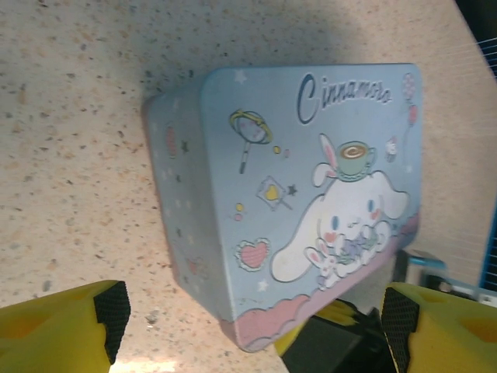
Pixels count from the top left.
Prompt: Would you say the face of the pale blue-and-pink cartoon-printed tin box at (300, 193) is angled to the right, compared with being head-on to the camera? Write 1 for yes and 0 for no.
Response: 1

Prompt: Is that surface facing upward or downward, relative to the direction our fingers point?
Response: up

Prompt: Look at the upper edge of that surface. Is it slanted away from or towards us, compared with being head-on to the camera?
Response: towards

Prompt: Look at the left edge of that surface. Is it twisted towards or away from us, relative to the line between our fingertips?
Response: towards

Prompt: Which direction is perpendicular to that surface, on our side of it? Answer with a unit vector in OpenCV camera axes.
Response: (0.58, 0.11, -0.81)

